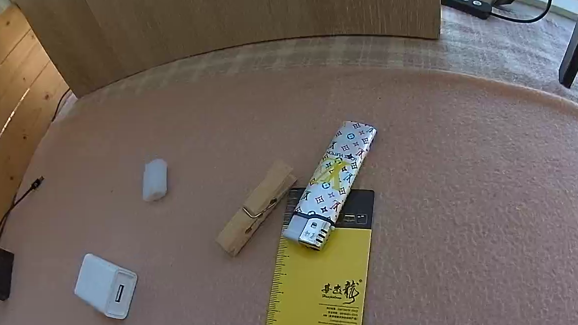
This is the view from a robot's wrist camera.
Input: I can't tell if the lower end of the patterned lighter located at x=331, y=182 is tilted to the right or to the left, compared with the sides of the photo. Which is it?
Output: left
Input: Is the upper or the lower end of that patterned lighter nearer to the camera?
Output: lower
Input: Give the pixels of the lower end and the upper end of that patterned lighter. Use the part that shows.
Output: x=301, y=245 and x=362, y=121
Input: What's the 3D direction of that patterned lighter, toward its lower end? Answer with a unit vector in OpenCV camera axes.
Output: [-0.44, 0.80, -0.41]
